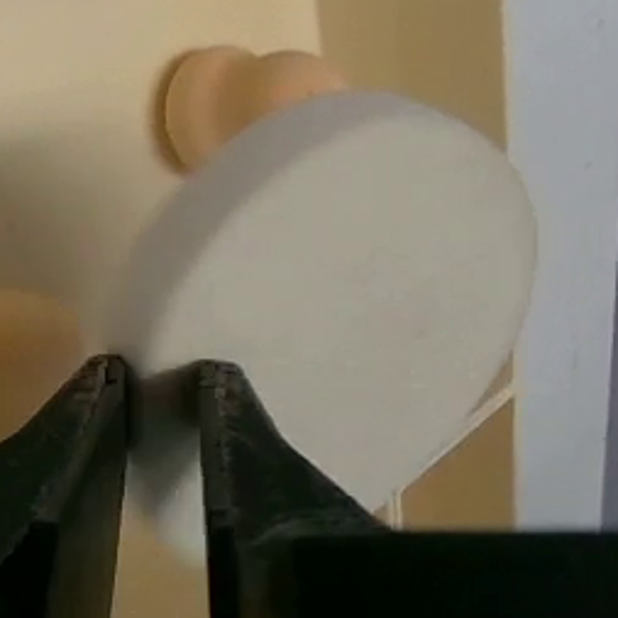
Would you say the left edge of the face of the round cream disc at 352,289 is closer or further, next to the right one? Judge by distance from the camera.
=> Closer.
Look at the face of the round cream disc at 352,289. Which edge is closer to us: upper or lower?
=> Upper.
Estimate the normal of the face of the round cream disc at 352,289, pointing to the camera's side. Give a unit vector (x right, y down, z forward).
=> x=0.61, y=0.34, z=-0.72
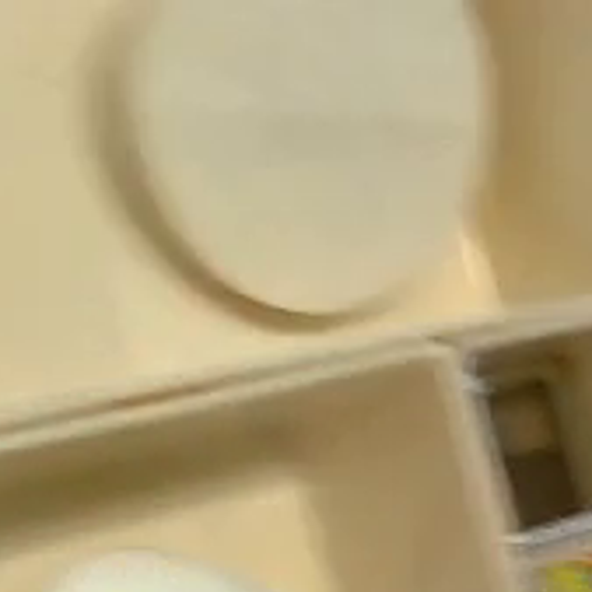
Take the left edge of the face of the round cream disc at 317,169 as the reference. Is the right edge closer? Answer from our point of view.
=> Nope.
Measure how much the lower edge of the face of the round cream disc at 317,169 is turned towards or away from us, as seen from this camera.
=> Away by 5°.
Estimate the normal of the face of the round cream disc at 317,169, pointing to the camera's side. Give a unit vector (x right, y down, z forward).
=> x=0.47, y=0.14, z=-0.87
